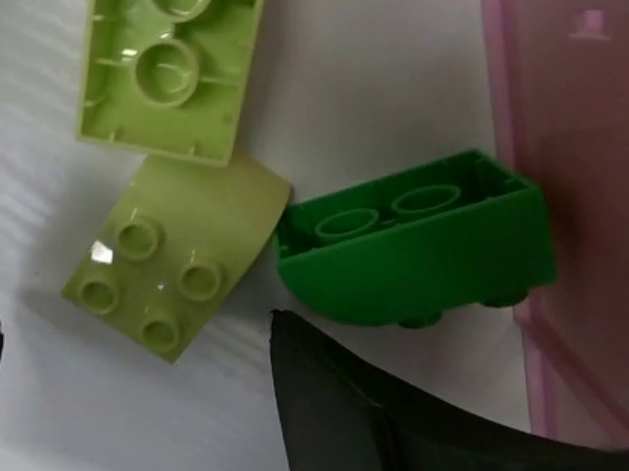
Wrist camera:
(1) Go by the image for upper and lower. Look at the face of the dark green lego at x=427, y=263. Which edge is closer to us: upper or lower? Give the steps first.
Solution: Normal (right, down, forward): (0.06, 0.36, -0.93)
Result: Upper.
